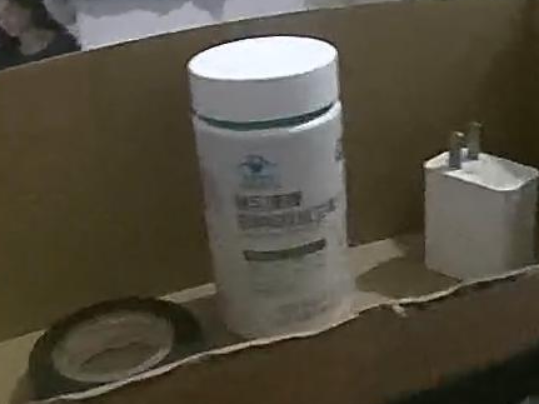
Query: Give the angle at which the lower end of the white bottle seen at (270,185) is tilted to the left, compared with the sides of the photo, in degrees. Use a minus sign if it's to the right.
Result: -7
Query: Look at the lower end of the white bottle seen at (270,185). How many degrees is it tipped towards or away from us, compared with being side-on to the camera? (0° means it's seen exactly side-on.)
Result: away from us by 24 degrees
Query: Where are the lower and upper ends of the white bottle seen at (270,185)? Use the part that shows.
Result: (289,333) and (254,37)
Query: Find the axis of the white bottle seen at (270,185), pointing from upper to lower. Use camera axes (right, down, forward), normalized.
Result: [0.11, 0.91, 0.41]
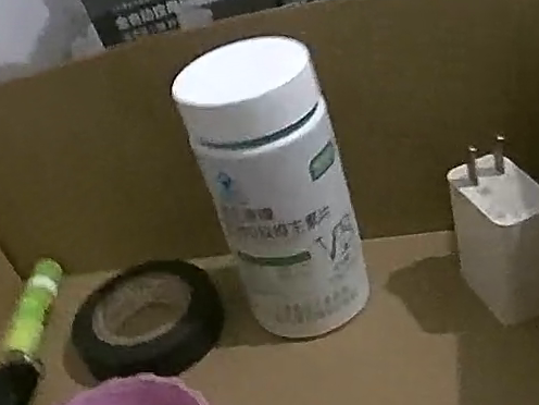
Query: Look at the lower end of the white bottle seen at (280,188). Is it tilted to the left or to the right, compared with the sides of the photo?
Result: to the right
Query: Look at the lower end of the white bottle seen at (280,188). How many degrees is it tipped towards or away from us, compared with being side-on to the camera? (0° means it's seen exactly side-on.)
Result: away from us by 29 degrees
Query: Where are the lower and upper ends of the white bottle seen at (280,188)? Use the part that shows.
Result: (320,335) and (231,44)
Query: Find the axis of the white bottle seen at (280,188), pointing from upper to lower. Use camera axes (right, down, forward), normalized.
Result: [0.25, 0.84, 0.48]
